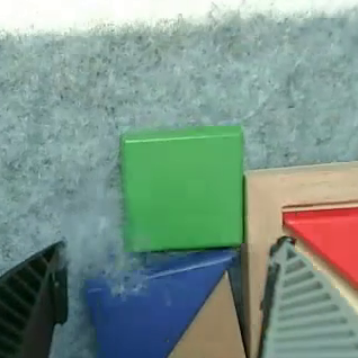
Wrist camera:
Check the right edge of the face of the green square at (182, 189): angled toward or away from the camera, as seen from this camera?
Away from the camera.

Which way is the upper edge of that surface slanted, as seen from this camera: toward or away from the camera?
Toward the camera.

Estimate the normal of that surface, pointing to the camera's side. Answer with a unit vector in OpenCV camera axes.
x=0.13, y=0.22, z=-0.97

